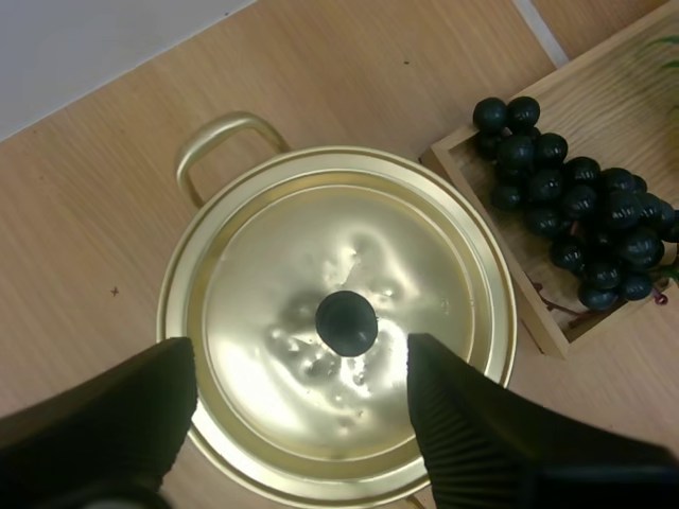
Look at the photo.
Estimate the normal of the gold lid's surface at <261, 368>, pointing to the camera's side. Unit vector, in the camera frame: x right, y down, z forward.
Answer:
(0.07, -0.06, -1.00)
